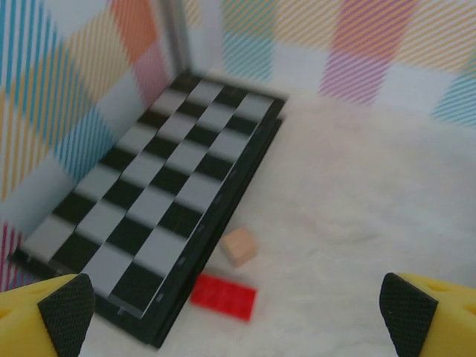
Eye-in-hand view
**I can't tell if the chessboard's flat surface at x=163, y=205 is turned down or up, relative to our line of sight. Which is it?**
Up.

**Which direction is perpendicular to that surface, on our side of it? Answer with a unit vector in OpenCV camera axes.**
x=-0.01, y=-0.58, z=-0.82

